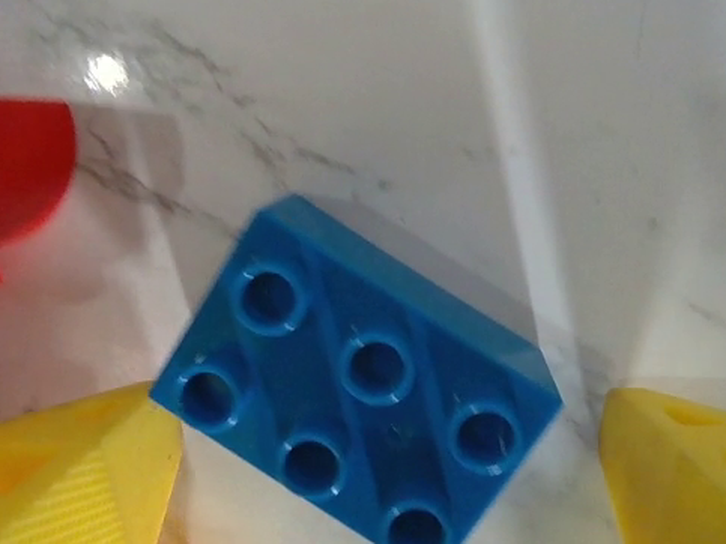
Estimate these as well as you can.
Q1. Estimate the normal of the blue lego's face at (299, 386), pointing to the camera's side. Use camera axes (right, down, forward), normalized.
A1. (-0.09, 0.18, -0.98)

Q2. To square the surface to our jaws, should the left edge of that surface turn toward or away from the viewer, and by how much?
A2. Turn it 2° toward the viewer

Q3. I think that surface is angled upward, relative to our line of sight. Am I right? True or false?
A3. False

